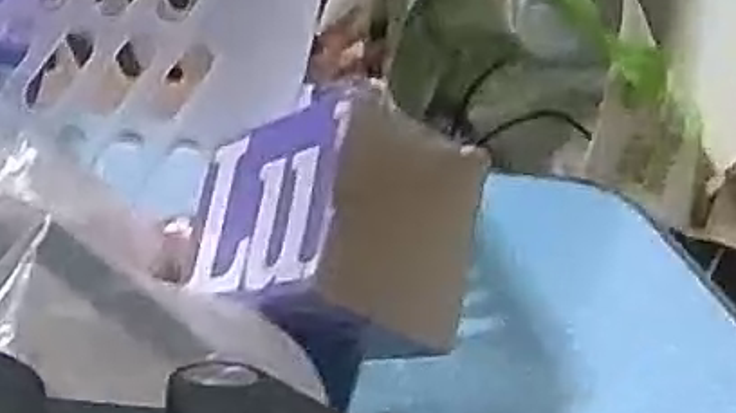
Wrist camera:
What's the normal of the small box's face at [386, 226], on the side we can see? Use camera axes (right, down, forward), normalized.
[0.65, -0.14, -0.74]

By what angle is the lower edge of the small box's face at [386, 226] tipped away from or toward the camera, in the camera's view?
10° toward

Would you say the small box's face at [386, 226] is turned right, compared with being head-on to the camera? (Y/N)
Y

